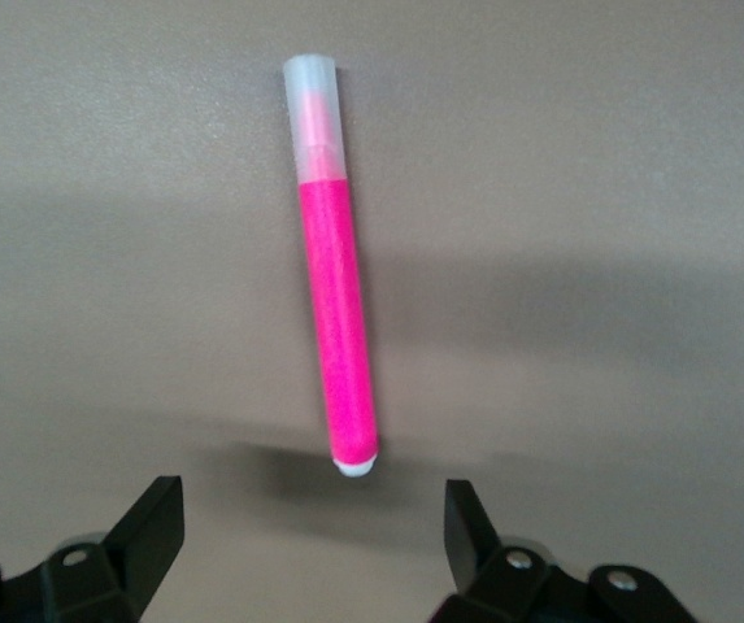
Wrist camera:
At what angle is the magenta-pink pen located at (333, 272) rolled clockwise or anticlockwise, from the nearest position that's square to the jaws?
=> Anticlockwise by 6 degrees
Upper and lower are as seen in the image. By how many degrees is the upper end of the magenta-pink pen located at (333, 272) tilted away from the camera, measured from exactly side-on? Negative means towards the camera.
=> -8
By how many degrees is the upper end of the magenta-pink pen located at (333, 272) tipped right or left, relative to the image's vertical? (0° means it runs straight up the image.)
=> Left by 7 degrees
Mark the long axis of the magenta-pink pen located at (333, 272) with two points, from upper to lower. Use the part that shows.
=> (308, 54) and (358, 476)
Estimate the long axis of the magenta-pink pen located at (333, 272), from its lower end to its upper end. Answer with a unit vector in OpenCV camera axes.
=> [-0.10, -0.97, -0.20]
